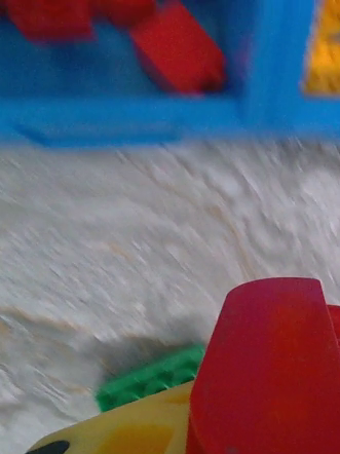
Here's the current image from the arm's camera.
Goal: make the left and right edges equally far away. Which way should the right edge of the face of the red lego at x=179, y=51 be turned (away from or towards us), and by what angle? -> 0°.
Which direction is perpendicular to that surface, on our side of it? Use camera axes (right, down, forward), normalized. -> [-0.03, 0.01, -1.00]
